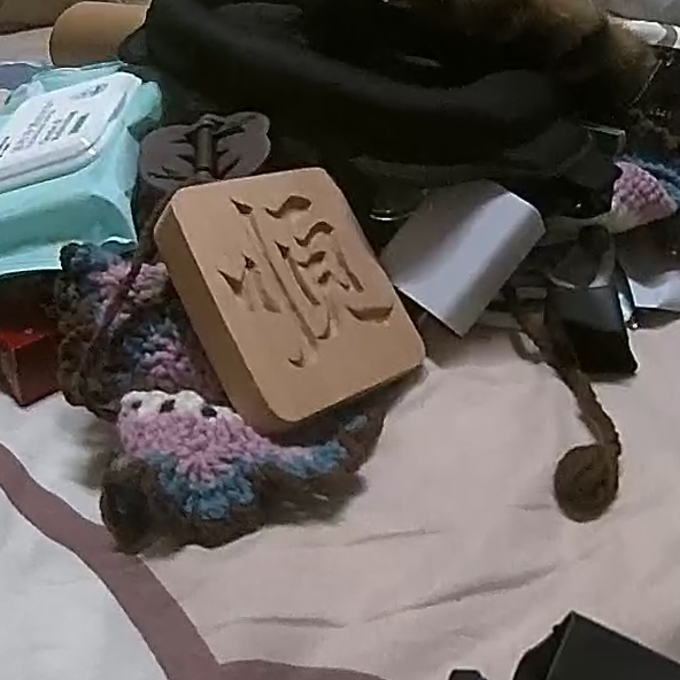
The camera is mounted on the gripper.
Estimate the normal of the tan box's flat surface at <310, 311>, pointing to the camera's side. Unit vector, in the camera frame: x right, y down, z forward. [0.52, -0.44, -0.73]
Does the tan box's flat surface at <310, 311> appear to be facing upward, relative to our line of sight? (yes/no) Yes
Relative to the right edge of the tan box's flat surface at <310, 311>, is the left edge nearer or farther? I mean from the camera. Nearer
